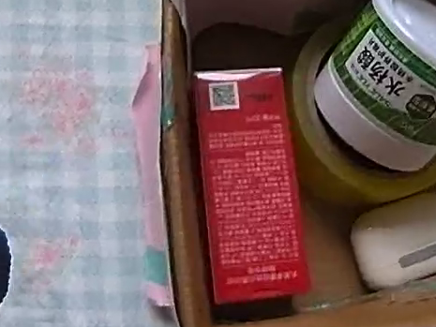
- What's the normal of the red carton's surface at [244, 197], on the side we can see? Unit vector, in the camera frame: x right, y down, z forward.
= x=0.08, y=-0.23, z=-0.97
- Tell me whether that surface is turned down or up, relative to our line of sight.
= up
